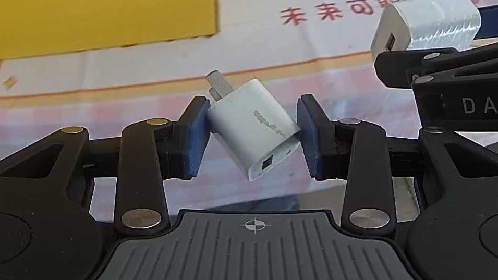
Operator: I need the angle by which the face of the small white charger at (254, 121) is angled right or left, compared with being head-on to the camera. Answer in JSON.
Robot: {"direction": "left", "degrees": 1}
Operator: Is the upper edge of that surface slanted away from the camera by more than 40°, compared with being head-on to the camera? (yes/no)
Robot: no
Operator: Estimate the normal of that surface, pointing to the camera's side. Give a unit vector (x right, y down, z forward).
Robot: x=-0.02, y=-0.35, z=-0.94
